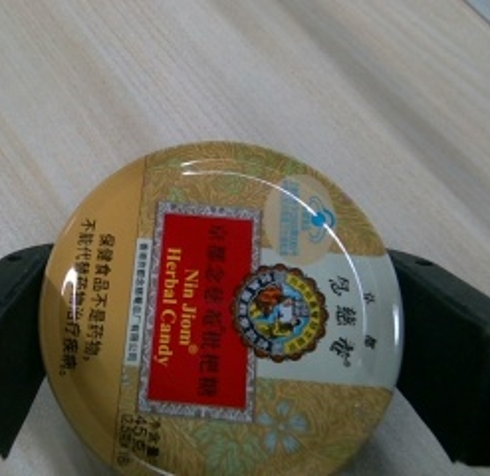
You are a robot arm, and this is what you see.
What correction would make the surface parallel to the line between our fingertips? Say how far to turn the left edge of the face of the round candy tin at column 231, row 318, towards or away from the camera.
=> turn it 2° towards the camera
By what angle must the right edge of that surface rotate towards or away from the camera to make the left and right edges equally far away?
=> turn it 7° towards the camera
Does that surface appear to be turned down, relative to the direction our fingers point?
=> no
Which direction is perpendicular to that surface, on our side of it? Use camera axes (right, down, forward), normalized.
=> (0.14, -0.26, -0.96)
